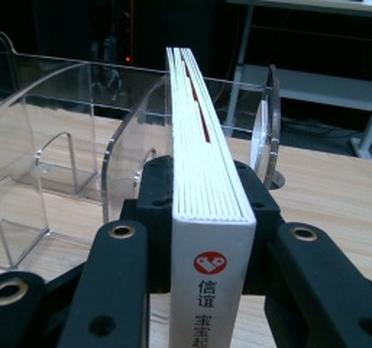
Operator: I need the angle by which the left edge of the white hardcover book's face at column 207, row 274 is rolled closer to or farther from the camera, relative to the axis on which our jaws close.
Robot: closer by 2°
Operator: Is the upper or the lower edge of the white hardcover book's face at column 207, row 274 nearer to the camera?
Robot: upper
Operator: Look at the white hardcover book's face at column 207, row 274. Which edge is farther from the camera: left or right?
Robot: right
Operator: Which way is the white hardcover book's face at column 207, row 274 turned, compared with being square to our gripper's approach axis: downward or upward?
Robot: down
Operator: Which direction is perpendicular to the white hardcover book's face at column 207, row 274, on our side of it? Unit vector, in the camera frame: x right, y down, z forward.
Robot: (0.08, 0.45, -0.89)
